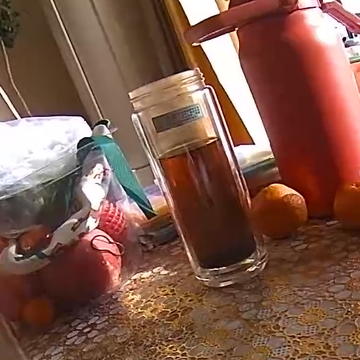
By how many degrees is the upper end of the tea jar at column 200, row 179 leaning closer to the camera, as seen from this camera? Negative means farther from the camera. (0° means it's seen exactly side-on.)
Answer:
15
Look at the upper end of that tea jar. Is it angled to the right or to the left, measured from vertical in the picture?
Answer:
left
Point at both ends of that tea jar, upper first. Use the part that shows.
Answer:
column 164, row 77 and column 236, row 283
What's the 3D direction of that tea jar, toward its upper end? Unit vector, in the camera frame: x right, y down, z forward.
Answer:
[-0.33, -0.92, -0.23]
